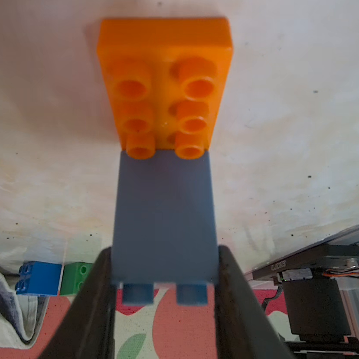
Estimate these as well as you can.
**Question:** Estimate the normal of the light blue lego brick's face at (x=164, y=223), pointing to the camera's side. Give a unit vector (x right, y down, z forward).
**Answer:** (0.06, -0.30, -0.95)

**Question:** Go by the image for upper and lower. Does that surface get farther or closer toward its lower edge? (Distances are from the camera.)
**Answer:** Closer.

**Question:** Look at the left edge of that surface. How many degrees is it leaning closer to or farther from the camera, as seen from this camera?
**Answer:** 1° closer to the camera.

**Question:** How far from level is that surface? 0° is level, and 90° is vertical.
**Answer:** 87°.

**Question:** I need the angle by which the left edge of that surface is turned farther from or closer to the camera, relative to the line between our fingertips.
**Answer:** 1° closer to the camera.

